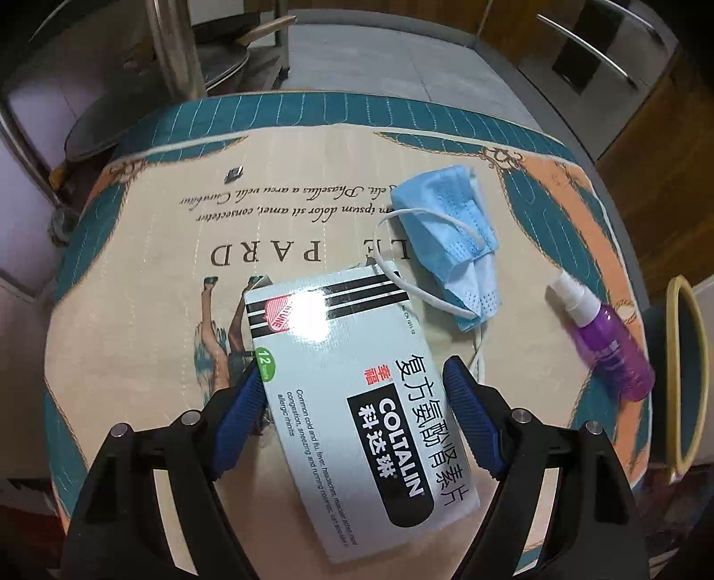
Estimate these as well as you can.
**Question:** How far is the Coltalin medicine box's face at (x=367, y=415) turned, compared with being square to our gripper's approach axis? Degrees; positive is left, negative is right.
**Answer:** -4

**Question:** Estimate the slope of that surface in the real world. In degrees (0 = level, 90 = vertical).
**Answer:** 2 degrees.

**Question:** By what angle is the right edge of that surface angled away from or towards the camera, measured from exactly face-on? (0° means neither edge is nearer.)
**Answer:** 7 degrees away.

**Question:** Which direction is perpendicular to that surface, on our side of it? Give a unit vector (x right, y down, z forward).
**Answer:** x=0.09, y=-0.37, z=-0.92

